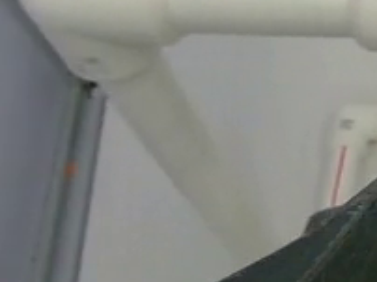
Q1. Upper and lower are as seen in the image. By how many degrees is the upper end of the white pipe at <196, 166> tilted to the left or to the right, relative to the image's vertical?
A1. 35° to the left

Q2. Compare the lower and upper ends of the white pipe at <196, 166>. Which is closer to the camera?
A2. the upper end

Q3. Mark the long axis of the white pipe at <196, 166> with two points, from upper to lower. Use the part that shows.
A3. <129, 70> and <259, 257>

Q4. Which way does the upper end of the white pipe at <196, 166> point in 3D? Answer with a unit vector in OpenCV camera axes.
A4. x=-0.31, y=-0.51, z=-0.80

